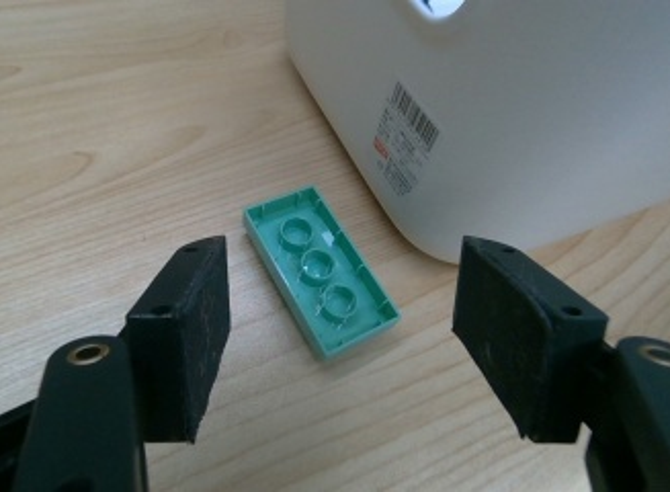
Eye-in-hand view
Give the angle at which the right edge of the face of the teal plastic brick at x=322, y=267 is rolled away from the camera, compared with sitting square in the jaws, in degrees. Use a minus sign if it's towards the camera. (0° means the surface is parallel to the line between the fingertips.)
8
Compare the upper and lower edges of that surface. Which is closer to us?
the lower edge
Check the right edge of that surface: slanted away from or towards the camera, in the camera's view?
away from the camera
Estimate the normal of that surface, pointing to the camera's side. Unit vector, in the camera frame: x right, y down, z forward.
[0.20, -0.49, -0.84]
